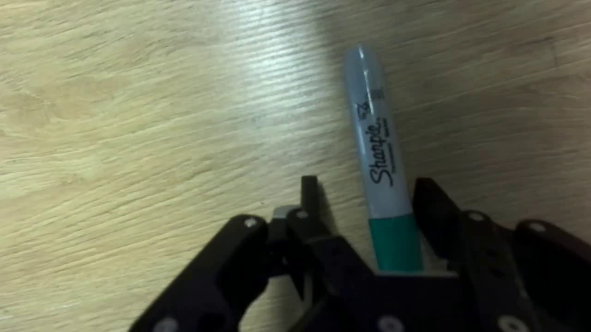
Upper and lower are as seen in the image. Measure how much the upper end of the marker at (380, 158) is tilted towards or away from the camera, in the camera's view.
7 deg away
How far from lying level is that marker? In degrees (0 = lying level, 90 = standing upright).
5 deg
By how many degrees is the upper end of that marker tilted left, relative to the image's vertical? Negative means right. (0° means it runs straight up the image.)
11
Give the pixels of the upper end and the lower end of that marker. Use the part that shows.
(358, 45) and (402, 272)
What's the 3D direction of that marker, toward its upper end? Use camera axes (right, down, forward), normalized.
x=-0.16, y=-0.98, z=0.13
